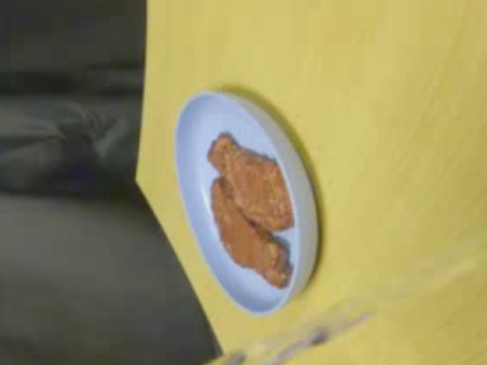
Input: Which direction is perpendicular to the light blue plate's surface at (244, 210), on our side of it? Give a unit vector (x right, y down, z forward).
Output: (-0.86, 0.07, -0.51)
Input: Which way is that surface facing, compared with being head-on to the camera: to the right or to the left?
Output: to the left
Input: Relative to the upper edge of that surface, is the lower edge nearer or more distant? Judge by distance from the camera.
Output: more distant
